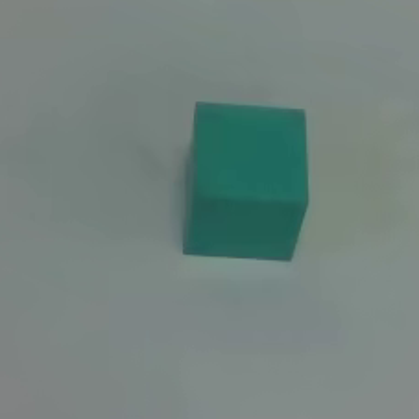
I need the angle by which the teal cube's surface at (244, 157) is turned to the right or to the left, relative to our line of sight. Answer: 8° to the right
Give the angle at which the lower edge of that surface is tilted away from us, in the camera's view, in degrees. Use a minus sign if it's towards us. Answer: -35
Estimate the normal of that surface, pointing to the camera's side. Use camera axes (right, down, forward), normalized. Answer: (0.09, -0.54, -0.84)
